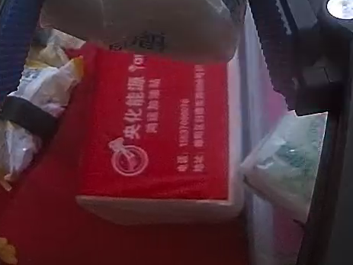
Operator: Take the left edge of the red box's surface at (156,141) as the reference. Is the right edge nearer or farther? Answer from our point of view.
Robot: nearer
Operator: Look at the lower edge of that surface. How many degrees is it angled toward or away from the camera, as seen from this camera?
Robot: toward the camera by 17°
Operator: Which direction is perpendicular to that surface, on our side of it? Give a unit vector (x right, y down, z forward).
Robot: (-0.11, -0.30, -0.95)
